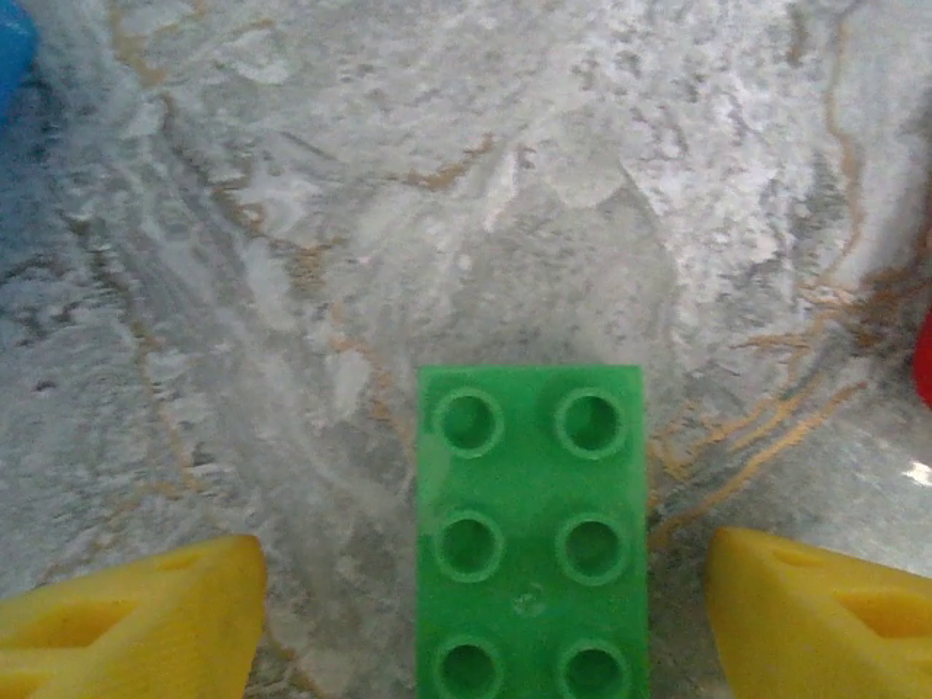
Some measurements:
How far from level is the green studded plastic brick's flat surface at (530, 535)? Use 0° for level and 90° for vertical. 2°.
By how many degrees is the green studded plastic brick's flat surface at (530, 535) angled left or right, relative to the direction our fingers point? Left by 2°.
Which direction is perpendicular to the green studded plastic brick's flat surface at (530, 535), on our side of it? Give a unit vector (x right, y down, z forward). (-0.06, -0.08, -1.00)
